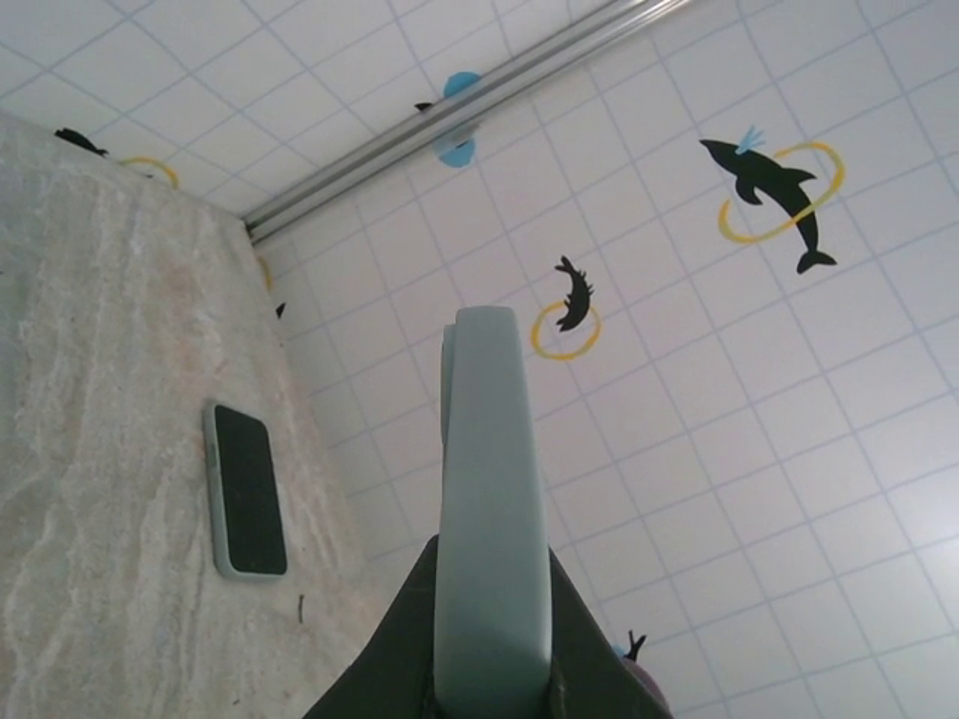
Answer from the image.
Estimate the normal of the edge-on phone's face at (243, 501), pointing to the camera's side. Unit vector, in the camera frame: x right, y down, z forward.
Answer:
[0.88, -0.42, -0.21]
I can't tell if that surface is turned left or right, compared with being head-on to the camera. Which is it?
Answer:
Right.
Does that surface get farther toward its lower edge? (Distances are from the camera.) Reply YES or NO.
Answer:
NO
